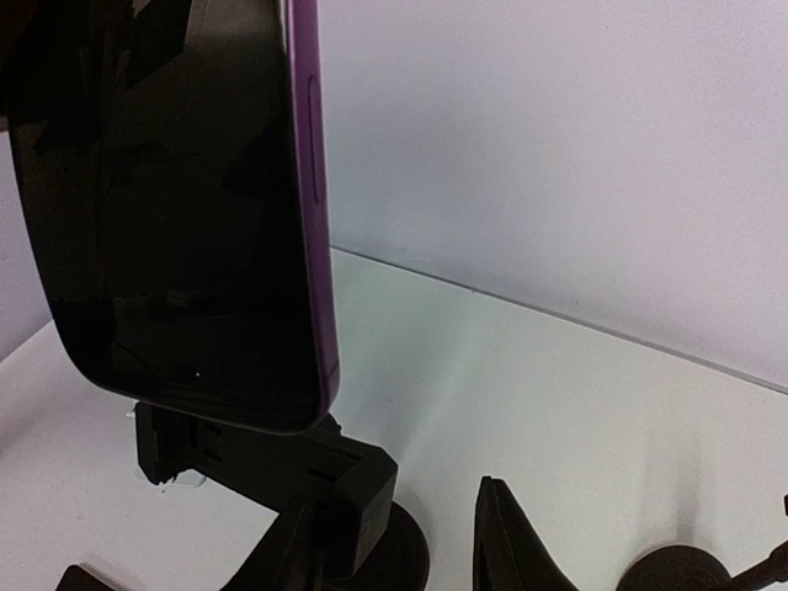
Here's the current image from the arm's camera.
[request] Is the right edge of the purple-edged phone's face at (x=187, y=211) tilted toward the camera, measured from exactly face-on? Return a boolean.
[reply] True
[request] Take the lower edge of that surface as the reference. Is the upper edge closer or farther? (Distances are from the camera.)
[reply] Closer
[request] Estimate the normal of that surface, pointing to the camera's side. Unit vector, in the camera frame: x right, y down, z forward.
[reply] x=-0.18, y=0.39, z=-0.90
